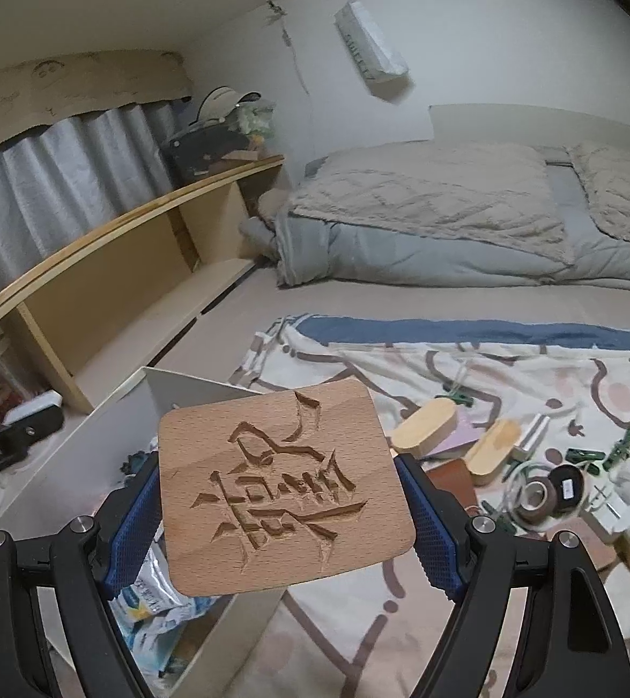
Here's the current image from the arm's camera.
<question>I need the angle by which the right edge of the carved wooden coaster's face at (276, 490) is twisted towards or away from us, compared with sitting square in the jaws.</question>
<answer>0°</answer>
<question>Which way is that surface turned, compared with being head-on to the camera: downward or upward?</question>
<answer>upward</answer>
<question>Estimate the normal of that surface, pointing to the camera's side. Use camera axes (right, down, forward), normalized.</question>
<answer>x=0.08, y=-0.59, z=-0.81</answer>
